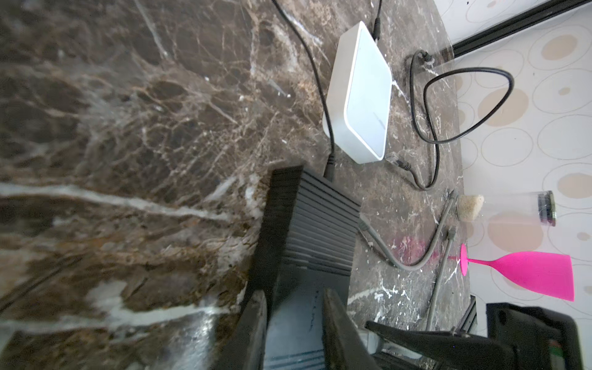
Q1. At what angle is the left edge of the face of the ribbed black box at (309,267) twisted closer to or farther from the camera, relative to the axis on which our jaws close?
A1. 40° closer

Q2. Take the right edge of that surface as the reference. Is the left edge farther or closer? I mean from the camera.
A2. closer

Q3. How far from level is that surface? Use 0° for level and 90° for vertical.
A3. 2°

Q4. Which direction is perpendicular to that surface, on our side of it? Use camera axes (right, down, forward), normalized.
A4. [0.66, -0.06, -0.75]

